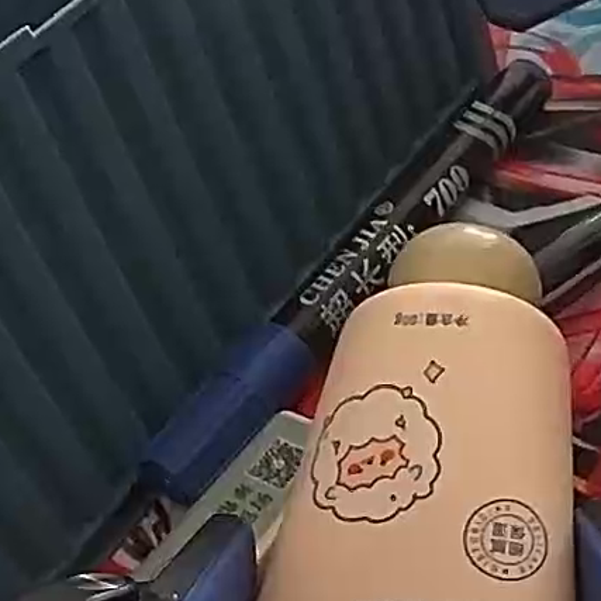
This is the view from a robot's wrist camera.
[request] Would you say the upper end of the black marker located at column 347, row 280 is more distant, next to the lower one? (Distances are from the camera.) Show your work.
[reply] Ends: upper column 541, row 67; lower column 157, row 494
Axis, lower to upper (right, down, forward): x=0.59, y=-0.64, z=0.49
Result: Yes
